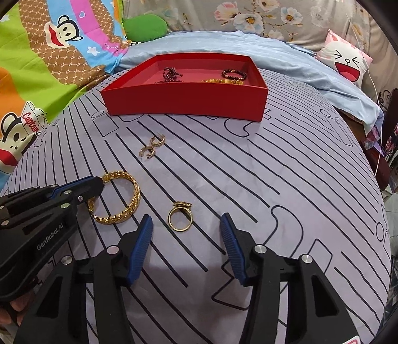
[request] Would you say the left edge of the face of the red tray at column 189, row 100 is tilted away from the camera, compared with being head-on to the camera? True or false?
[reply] true
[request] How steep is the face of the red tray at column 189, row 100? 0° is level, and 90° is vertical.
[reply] 88 deg
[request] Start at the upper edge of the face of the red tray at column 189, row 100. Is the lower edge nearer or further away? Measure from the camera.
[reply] further away
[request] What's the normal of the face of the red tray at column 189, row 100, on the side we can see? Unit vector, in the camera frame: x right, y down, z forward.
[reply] [-0.18, 0.80, -0.58]
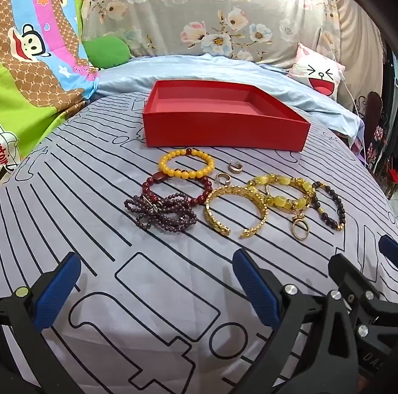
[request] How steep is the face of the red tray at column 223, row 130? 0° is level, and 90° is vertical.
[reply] 90 deg
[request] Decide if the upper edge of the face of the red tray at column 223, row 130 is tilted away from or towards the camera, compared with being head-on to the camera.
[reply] towards the camera
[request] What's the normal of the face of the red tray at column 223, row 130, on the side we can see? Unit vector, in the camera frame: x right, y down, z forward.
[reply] [0.11, 0.71, -0.69]
